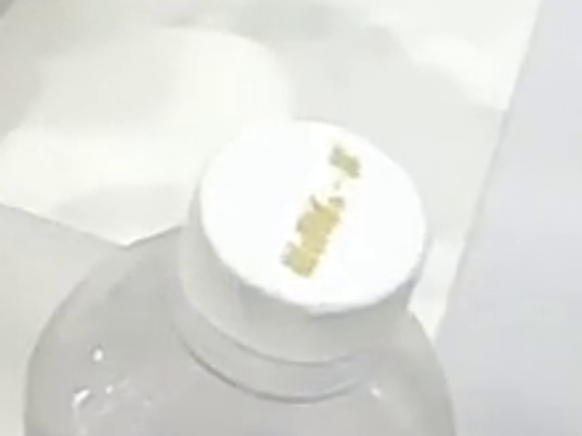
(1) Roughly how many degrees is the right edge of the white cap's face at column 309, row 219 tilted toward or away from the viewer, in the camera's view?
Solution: Away by 14 degrees.
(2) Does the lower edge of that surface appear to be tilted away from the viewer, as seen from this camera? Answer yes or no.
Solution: No.
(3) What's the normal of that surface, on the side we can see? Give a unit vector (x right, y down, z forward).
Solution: x=0.18, y=-0.57, z=-0.80
